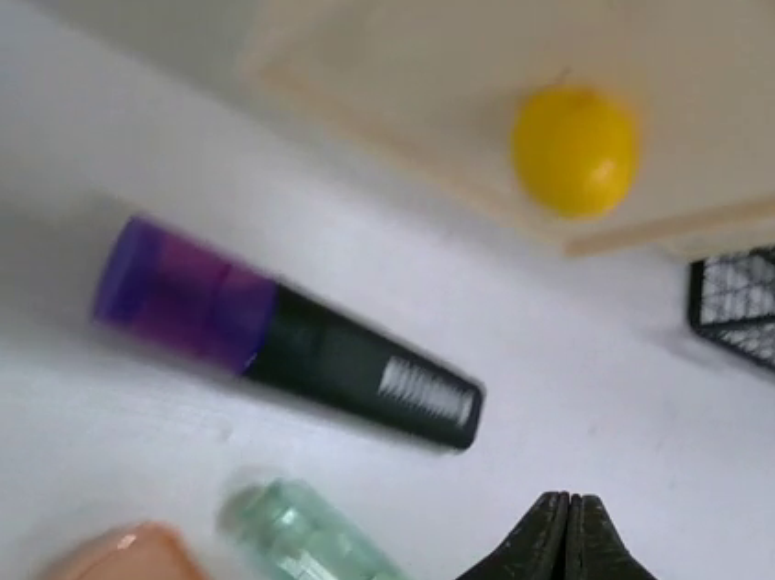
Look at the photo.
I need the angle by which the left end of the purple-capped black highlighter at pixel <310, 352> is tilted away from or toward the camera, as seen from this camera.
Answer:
toward the camera by 27 degrees
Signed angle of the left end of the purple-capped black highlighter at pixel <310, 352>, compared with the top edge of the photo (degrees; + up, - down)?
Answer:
23
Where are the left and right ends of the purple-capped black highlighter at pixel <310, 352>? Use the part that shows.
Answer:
<105, 265> and <480, 424>
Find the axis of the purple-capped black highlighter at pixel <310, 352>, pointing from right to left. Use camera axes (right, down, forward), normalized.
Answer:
[-0.77, -0.42, -0.48]
